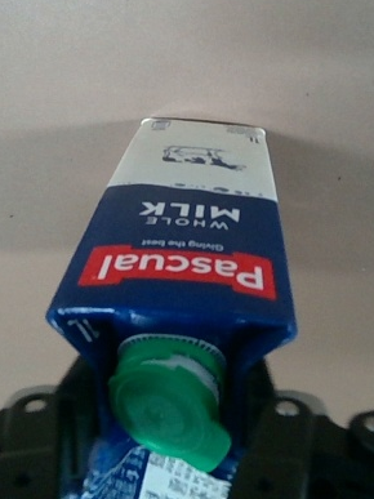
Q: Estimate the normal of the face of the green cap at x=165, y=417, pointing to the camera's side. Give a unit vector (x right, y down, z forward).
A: (-0.28, 0.39, -0.88)
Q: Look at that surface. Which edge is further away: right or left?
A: The left edge.
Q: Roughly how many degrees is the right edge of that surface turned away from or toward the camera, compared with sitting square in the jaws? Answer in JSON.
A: {"direction": "toward", "degrees": 15}
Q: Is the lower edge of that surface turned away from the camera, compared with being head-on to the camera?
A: Yes.
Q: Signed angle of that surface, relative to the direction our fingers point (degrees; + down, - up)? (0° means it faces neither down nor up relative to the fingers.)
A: 12
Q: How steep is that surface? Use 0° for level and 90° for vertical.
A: 14 degrees.
